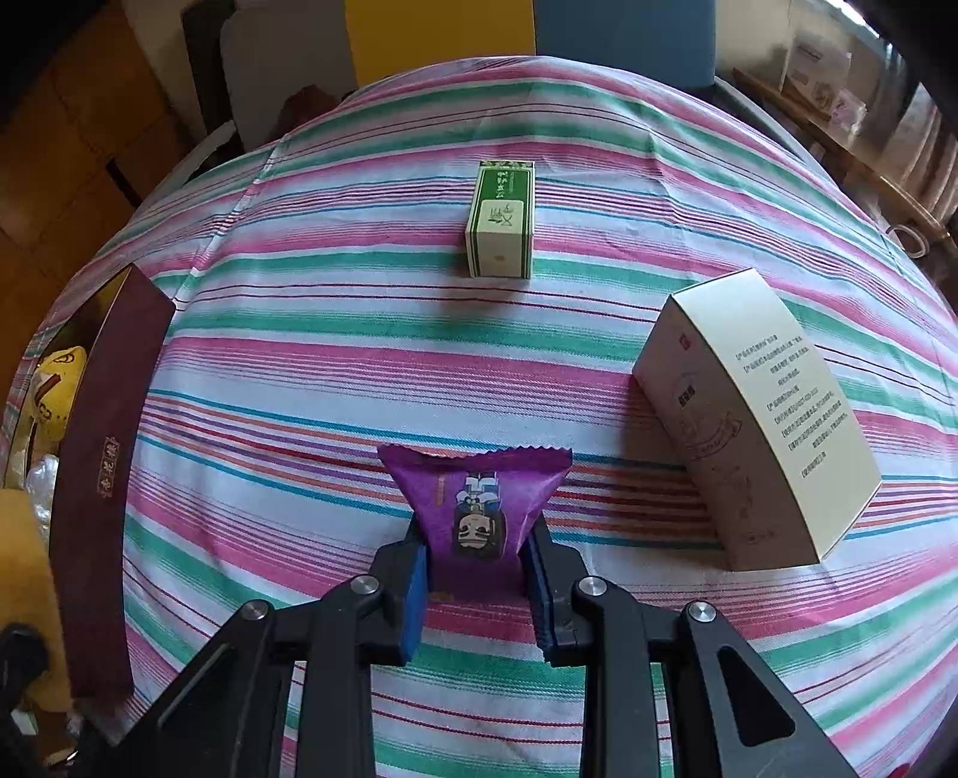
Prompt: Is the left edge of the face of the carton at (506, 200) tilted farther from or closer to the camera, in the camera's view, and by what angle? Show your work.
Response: Normal (right, down, forward): [-0.09, -0.42, -0.90]
Result: 3 degrees farther.

